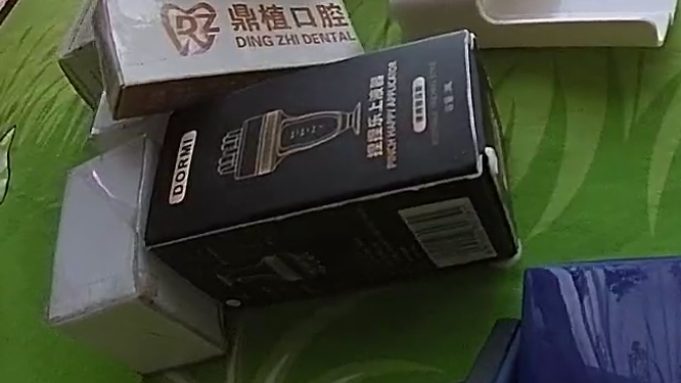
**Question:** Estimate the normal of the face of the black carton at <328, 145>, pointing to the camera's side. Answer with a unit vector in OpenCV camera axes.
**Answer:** (-0.41, -0.48, -0.77)

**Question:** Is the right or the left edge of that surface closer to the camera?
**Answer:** right

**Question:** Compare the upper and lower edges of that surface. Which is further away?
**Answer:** upper

